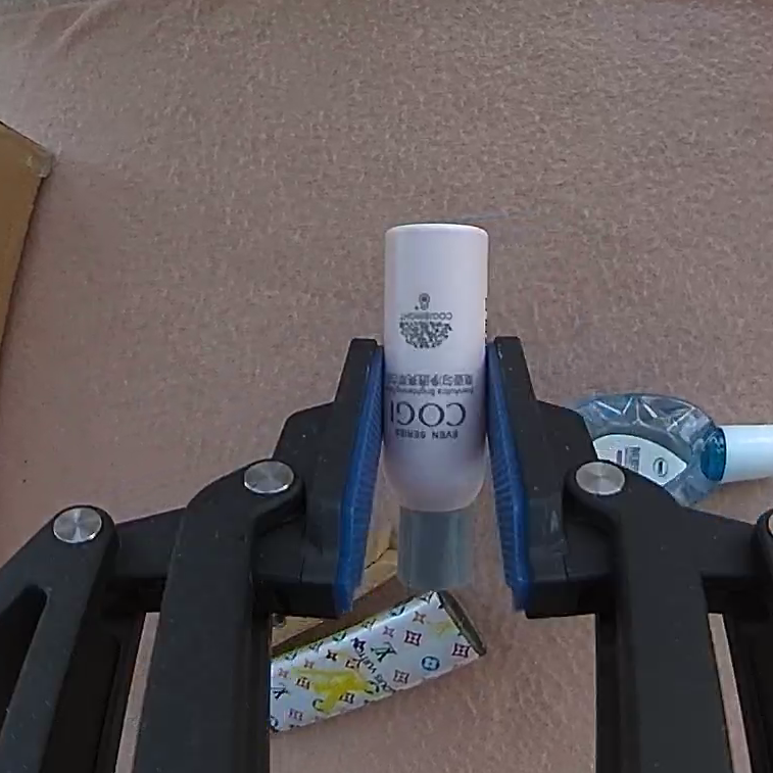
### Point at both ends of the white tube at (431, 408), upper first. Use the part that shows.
(426, 224) and (437, 590)

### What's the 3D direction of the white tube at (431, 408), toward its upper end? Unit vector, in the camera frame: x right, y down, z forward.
(-0.04, -0.96, -0.29)

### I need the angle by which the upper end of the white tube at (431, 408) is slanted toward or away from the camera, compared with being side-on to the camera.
21° toward

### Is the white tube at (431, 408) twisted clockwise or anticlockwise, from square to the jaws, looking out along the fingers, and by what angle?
2° anticlockwise

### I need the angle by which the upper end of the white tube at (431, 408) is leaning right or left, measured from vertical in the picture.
2° left

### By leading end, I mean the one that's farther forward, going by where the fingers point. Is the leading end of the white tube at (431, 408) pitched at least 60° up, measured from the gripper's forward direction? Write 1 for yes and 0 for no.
1

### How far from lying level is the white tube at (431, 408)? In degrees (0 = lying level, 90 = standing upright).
18°

